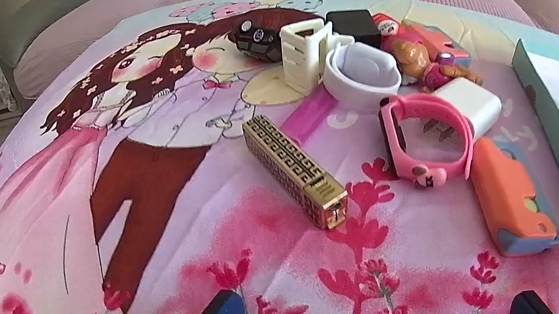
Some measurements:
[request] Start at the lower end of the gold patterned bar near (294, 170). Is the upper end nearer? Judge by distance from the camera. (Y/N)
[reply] N
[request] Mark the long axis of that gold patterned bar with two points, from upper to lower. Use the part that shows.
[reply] (246, 120) and (344, 220)
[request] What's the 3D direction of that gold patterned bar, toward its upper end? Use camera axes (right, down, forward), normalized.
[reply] (-0.53, -0.55, 0.65)
